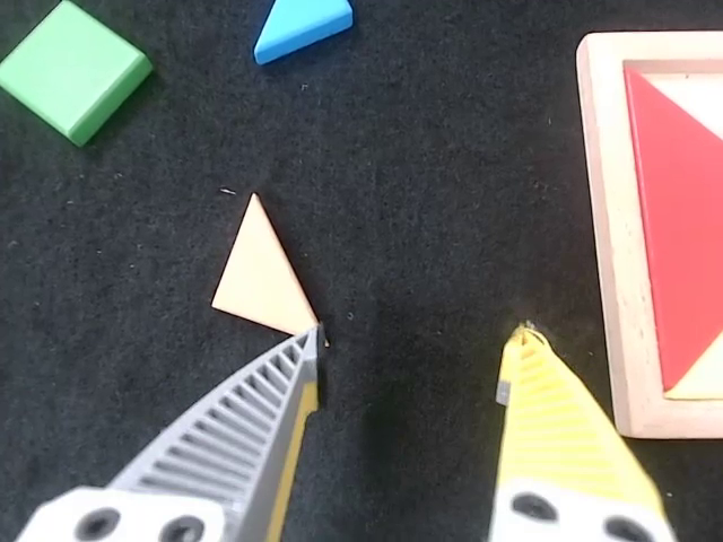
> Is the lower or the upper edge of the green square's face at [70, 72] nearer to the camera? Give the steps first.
Normal (right, down, forward): (0.01, -0.18, -0.98)
Result: Lower.
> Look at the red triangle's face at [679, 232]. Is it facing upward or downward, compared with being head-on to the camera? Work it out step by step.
Normal (right, down, forward): (0.00, -0.18, -0.98)
Result: Up.
